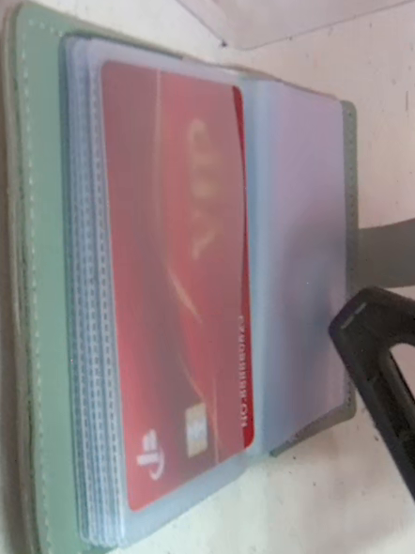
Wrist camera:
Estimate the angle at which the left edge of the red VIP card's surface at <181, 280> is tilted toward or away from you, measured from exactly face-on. 55 degrees toward
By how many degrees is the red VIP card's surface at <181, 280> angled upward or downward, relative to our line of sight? 0 degrees
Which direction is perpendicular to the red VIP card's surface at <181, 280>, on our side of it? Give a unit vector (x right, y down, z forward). x=0.84, y=-0.01, z=-0.54
